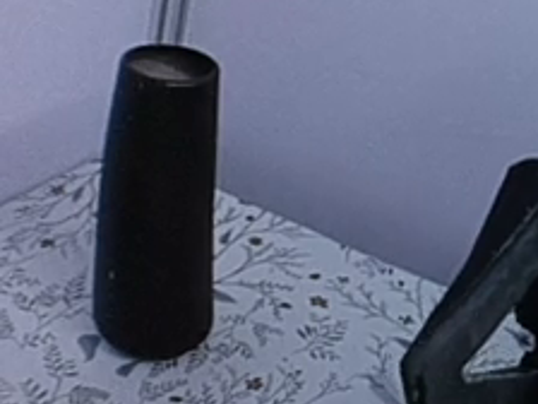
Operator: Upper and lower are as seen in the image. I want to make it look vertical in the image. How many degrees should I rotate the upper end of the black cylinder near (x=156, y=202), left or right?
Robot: Turn it 4° left.
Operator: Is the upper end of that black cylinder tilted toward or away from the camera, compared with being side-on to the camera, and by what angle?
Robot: 28° toward.
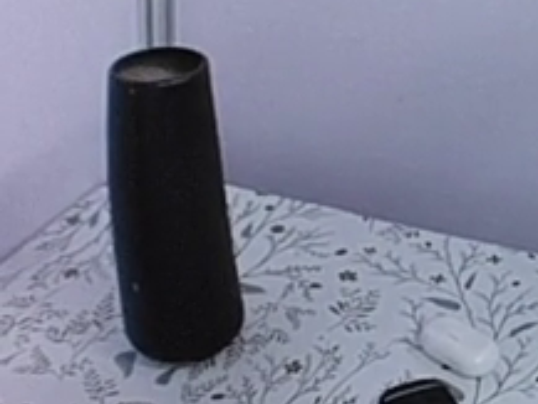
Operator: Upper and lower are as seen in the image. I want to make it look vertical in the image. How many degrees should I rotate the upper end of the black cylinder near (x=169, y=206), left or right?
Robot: Turn it 6° right.
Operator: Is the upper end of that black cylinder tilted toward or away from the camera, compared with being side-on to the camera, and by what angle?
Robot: 26° toward.
